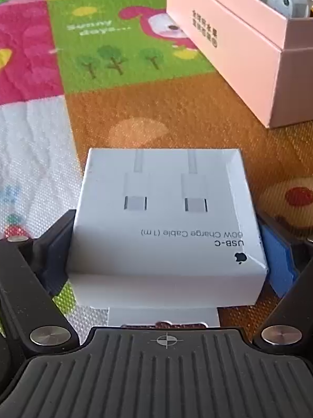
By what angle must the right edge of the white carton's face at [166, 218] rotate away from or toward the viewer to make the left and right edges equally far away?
turn it toward the viewer by 1°

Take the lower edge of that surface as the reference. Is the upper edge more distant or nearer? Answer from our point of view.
more distant

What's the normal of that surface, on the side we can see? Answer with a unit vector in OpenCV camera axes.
x=0.00, y=-0.64, z=-0.77

